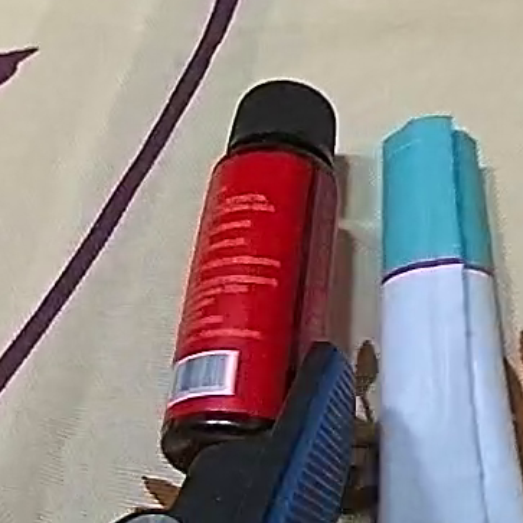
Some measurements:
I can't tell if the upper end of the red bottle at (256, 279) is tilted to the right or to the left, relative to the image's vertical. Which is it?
Right

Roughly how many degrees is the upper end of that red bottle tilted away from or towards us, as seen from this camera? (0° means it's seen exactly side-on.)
Away by 38°

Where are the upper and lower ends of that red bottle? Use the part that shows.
(307, 84) and (212, 475)

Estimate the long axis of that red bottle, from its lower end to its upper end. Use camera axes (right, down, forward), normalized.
[0.20, -0.77, 0.61]

